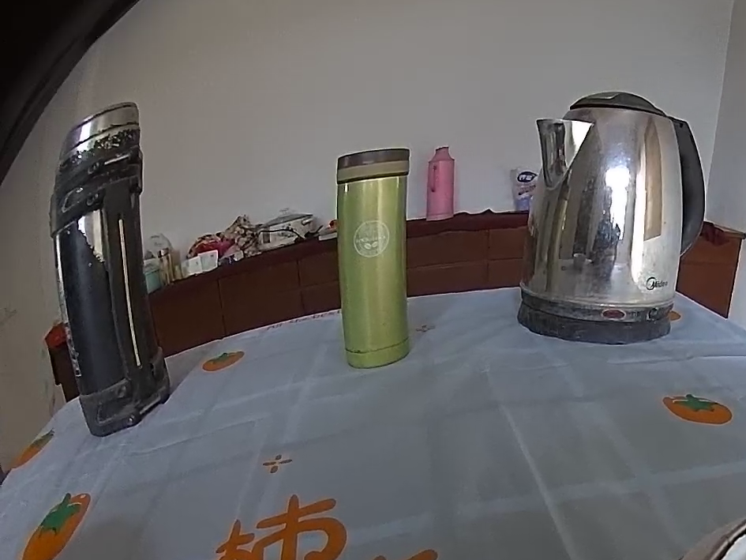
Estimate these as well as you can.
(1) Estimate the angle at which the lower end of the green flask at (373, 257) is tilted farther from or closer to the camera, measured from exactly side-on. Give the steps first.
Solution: Ends: lower (379, 366); upper (376, 149)
Axis, upper to lower (right, down, forward): [0.09, 0.98, 0.15]
Result: Farther by 6 degrees.
